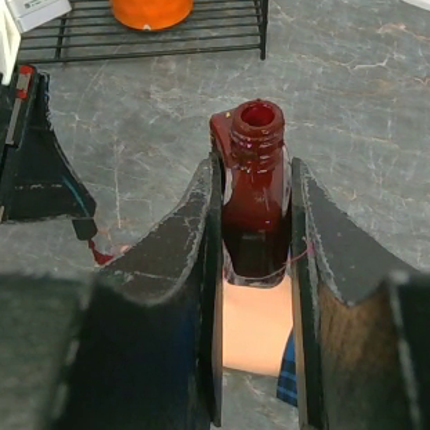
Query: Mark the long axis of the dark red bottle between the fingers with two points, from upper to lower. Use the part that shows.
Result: (251, 100) and (257, 286)
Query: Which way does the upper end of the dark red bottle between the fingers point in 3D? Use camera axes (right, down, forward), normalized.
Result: x=-0.05, y=-0.94, z=-0.33
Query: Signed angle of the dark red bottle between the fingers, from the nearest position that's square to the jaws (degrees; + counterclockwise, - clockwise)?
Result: 2
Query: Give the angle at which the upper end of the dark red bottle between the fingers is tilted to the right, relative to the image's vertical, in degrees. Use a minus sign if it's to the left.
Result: -2
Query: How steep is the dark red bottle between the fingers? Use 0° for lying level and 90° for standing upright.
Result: 45°.
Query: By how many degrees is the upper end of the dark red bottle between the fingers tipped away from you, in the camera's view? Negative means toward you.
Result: -17
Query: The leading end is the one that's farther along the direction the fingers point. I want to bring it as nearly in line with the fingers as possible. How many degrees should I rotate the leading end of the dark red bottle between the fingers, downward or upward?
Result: Turn it down by 48°.
